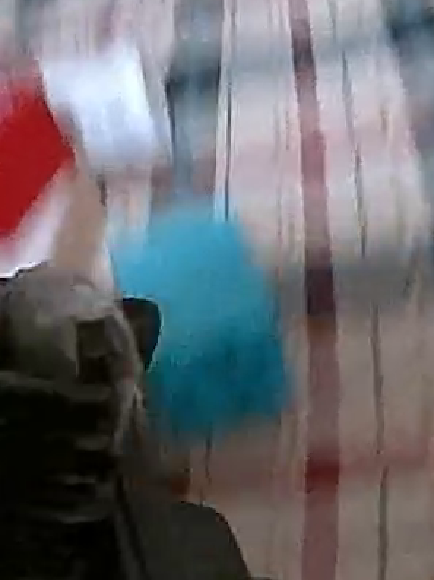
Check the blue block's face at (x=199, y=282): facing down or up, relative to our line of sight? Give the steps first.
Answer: Normal (right, down, forward): [-0.20, -0.65, -0.73]
Result: Up
